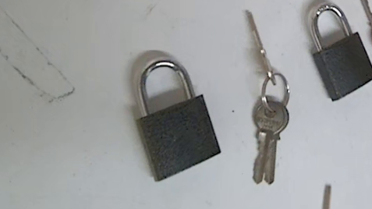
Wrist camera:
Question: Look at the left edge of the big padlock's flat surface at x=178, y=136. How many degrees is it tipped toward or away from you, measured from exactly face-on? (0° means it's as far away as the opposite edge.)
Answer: Toward me by 19 deg.

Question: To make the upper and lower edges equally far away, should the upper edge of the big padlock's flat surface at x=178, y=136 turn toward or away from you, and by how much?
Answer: Turn it toward me by 4 deg.

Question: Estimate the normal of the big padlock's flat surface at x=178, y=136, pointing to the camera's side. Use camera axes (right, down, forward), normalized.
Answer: (0.33, -0.11, -0.94)

